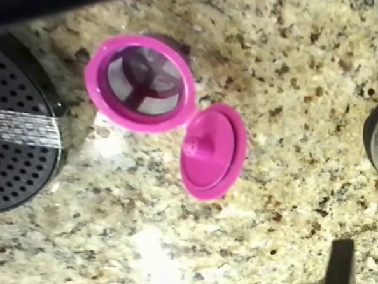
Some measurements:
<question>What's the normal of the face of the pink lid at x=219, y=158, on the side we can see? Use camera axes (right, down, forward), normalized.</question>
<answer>[-0.80, -0.23, -0.55]</answer>
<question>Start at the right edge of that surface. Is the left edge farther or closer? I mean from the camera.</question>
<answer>Farther</answer>
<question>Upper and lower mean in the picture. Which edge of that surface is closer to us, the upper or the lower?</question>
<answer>The lower edge</answer>
